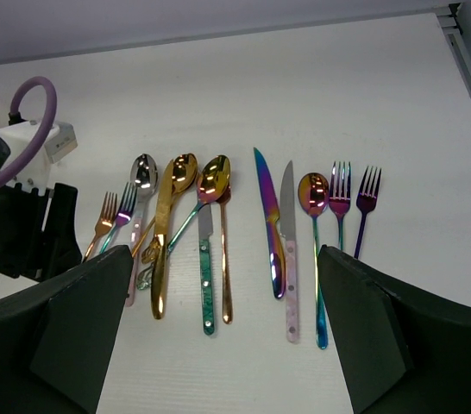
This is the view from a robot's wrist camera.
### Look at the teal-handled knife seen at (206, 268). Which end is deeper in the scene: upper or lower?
upper

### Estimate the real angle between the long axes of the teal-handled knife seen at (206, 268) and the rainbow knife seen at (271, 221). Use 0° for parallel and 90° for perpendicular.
1°

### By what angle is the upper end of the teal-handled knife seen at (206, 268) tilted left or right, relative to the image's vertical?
2° left

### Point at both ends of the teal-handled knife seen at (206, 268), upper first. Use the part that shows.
(203, 204) and (208, 335)

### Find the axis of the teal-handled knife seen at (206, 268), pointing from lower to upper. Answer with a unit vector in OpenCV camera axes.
(-0.08, -0.87, 0.50)

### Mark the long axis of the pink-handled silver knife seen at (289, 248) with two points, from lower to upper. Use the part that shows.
(293, 342) and (285, 161)

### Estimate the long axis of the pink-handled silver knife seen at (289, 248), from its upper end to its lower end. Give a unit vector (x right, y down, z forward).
(-0.03, 0.89, -0.46)

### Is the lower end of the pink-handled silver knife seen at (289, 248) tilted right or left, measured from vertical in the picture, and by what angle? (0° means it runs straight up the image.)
3° right

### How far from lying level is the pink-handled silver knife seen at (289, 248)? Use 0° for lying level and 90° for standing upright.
1°

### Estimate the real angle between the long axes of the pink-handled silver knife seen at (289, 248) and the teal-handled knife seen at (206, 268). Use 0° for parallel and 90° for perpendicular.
7°

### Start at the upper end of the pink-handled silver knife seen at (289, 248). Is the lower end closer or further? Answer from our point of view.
closer

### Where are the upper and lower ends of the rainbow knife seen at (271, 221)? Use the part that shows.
(260, 146) and (282, 298)

